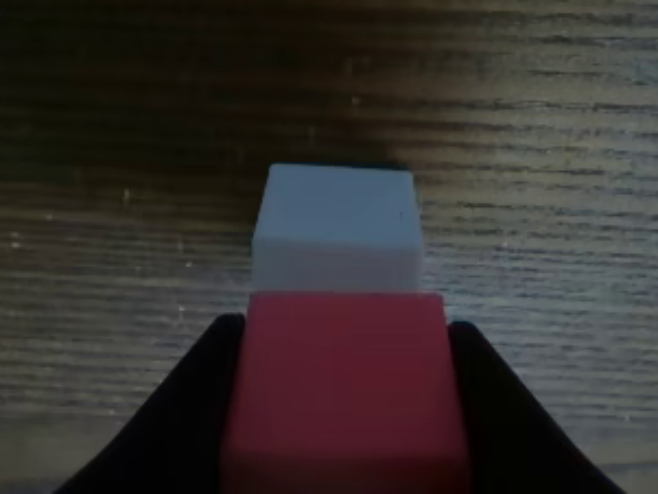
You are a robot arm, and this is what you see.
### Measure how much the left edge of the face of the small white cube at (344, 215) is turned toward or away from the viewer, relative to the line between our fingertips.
4° toward the viewer

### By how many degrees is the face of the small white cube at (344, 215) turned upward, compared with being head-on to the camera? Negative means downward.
58

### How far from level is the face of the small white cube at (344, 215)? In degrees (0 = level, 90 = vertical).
86°

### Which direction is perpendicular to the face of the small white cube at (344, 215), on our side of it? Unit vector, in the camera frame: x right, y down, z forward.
[0.06, -0.82, -0.57]

